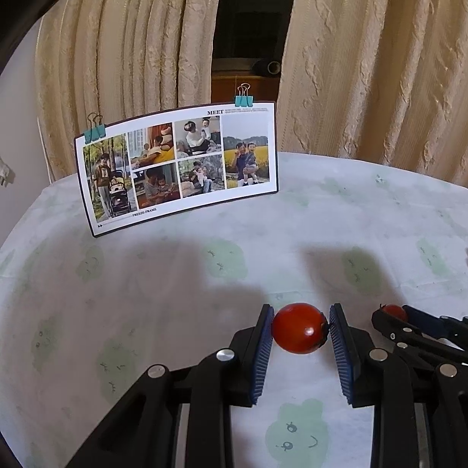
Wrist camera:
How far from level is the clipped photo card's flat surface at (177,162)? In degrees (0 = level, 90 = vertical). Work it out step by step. Normal (right, down, forward): (0.27, 0.35, -0.90)
Up: (-0.05, -0.76, -0.65)
Result: 72 deg
